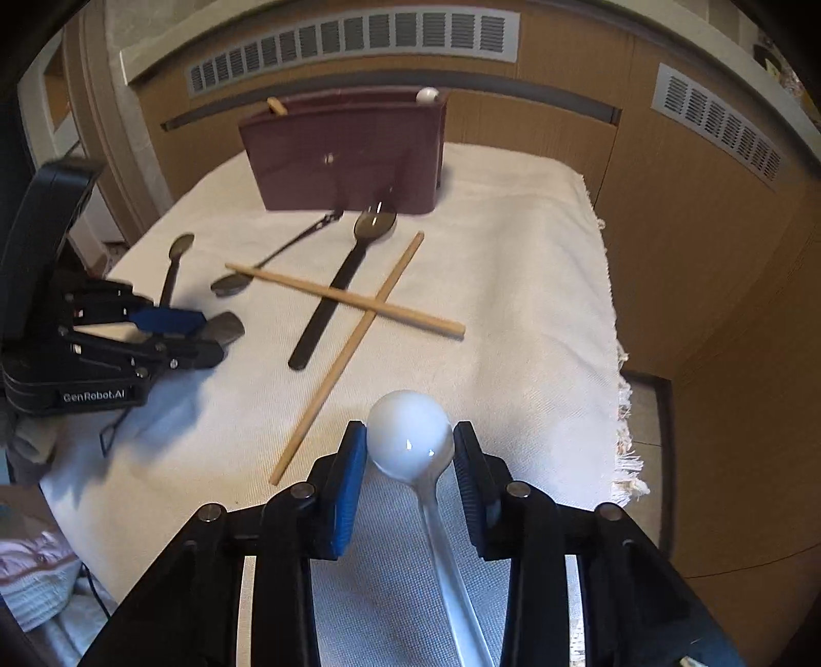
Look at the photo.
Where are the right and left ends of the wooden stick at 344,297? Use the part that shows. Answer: 464,333 and 225,264
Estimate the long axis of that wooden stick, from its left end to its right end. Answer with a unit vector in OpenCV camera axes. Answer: x=0.92, y=0.30, z=-0.26
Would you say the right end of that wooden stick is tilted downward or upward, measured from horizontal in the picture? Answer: down
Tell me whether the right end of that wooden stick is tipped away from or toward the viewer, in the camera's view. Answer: toward
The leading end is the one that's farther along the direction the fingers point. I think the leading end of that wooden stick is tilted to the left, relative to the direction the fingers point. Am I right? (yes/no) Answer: yes
